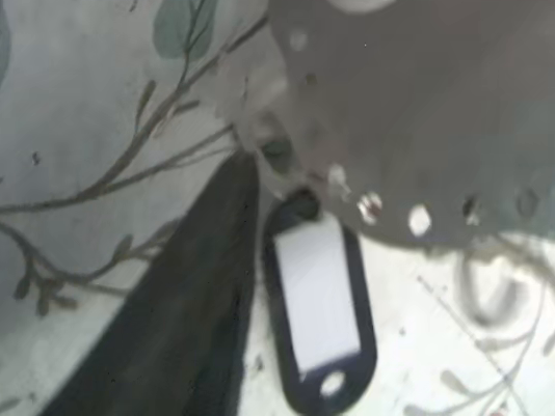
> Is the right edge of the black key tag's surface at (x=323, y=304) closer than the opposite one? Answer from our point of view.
no
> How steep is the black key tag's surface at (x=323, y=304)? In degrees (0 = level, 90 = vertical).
5 degrees
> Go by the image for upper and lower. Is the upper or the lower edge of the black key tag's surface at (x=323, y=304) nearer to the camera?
the upper edge
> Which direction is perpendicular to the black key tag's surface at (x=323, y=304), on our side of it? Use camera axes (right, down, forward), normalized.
x=0.09, y=0.31, z=-0.95
